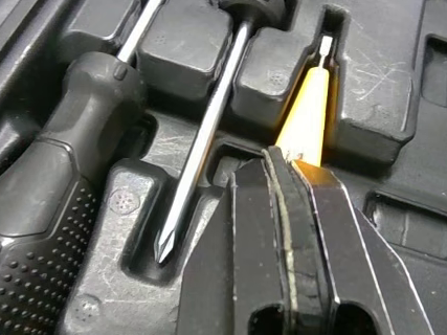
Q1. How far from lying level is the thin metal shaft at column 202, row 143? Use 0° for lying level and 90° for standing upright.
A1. 3°.

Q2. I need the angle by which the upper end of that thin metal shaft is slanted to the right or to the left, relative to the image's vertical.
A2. 21° right.

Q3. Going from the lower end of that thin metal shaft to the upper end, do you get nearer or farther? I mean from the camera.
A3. Farther.

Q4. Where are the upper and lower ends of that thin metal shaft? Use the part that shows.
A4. column 248, row 21 and column 158, row 262

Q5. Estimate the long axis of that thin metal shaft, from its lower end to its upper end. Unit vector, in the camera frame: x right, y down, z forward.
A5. (0.29, -0.85, 0.44)

